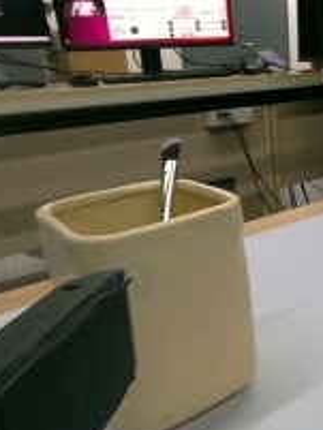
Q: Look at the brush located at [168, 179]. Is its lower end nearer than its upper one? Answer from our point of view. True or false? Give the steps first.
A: Ends: lower [164, 219]; upper [172, 137]
Axis, upper to lower (right, down, forward): [-0.09, 0.95, -0.30]
Result: true
